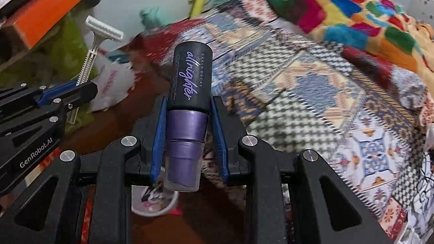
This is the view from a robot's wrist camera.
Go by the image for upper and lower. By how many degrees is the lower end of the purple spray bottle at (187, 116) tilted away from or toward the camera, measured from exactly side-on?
toward the camera by 3 degrees
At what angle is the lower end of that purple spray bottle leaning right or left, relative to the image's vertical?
left by 6 degrees
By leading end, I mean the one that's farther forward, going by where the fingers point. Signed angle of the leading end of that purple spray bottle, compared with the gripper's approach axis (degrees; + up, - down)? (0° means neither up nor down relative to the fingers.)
54
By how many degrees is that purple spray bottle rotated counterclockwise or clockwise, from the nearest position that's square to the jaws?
clockwise by 7 degrees
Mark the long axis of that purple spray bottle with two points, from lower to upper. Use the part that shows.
(179, 191) and (194, 41)
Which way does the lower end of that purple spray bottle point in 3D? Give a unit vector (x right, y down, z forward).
x=-0.07, y=1.00, z=-0.03
